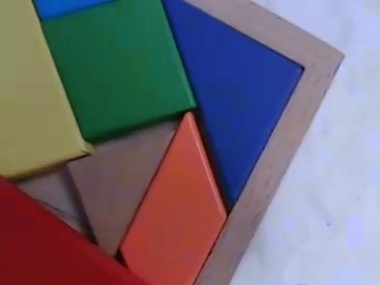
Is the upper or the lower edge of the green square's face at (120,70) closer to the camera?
lower
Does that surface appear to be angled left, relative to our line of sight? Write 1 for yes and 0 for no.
1
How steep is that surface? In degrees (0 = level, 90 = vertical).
1 deg
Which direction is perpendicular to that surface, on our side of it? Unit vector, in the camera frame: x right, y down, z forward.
x=-0.21, y=-0.15, z=-0.97
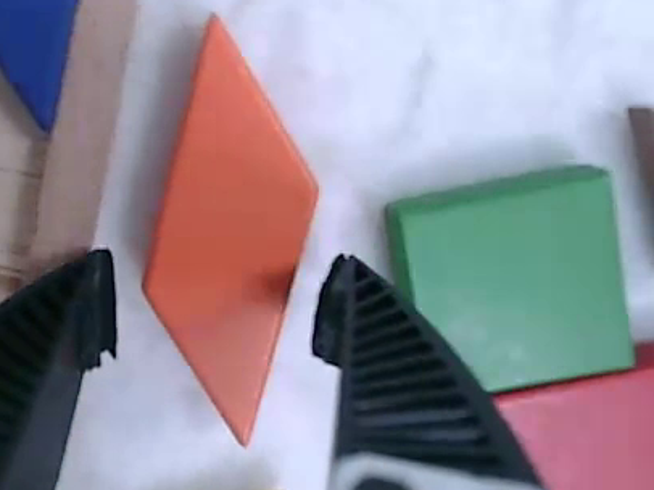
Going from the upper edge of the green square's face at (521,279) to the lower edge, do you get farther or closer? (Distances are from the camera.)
farther
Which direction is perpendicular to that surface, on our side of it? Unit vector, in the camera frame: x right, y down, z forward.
x=0.16, y=0.27, z=-0.95
